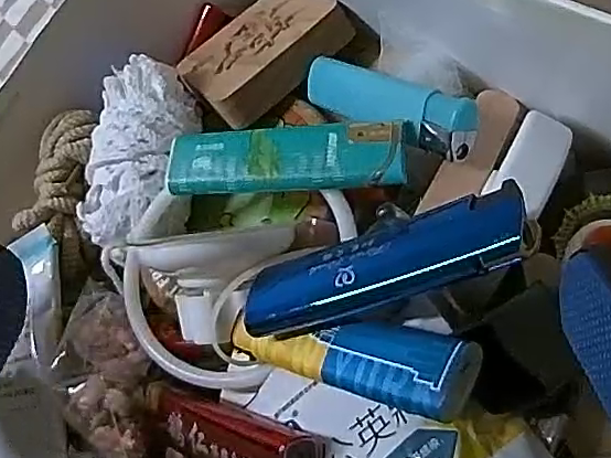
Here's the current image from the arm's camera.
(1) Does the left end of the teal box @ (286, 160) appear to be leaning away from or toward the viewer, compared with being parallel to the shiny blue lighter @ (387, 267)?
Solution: toward
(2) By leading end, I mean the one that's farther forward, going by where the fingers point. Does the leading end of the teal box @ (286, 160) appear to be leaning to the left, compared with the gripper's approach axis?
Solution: yes
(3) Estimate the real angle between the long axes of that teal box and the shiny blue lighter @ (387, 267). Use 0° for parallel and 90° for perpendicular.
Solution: 22 deg
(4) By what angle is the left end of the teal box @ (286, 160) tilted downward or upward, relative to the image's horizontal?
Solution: down by 3 deg
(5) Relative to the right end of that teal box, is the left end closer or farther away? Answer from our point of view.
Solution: farther away
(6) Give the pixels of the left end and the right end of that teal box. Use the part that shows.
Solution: (166, 166) and (407, 151)
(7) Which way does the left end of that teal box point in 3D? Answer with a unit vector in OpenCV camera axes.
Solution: (-0.94, 0.02, 0.34)
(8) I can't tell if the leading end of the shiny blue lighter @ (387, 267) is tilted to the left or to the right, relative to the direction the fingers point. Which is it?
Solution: left
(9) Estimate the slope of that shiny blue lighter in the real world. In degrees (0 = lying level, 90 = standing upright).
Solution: 3 deg
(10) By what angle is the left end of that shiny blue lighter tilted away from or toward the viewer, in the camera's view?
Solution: away by 28 deg
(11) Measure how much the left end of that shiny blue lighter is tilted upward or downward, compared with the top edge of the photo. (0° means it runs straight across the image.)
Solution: down by 20 deg
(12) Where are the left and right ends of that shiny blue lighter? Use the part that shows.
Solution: (242, 315) and (528, 213)
